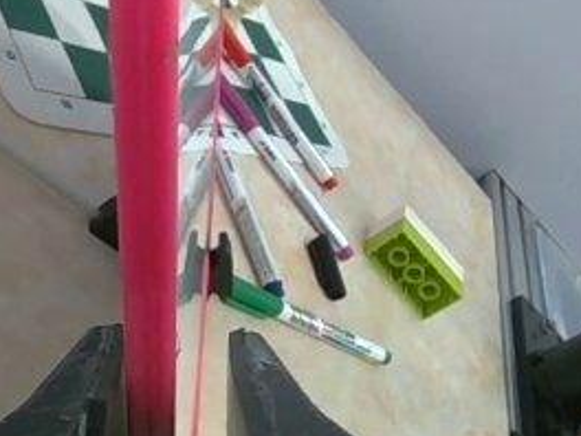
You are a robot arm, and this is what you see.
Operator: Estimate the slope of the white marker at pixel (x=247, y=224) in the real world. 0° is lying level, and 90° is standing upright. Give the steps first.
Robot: Ends: upper (x=218, y=151); lower (x=276, y=297)
Axis, lower to upper (right, down, forward): x=-0.36, y=-0.86, z=0.37
Up: x=0.75, y=-0.52, z=-0.42
Result: 1 degree.
